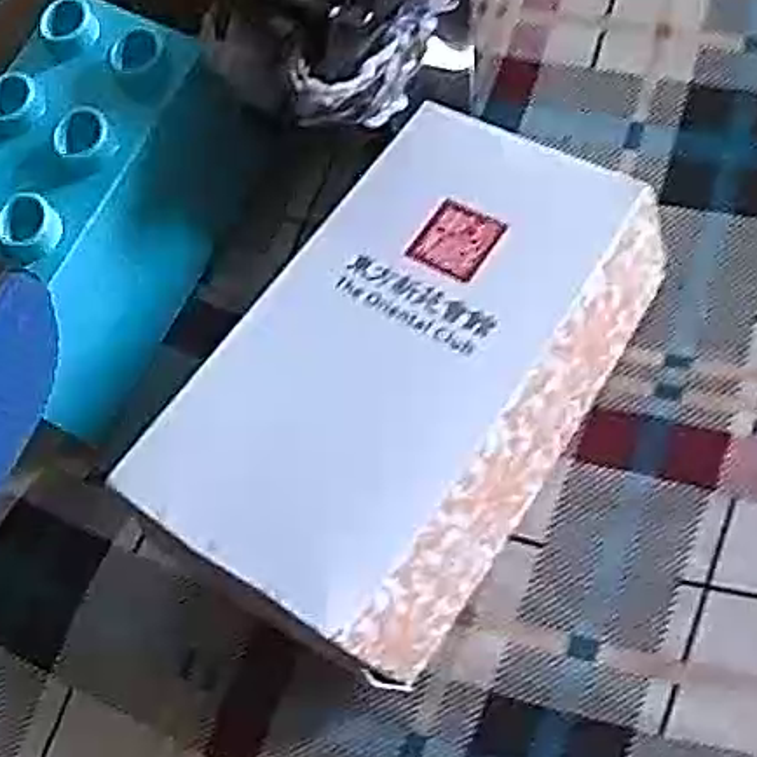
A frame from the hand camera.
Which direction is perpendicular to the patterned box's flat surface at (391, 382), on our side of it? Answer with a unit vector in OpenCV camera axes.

[-0.23, -0.41, -0.88]

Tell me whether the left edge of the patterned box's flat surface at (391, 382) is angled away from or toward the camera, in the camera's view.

Away from the camera

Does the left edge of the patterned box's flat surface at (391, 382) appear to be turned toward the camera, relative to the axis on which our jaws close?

Nope

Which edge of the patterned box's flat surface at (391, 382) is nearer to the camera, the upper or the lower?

The lower edge

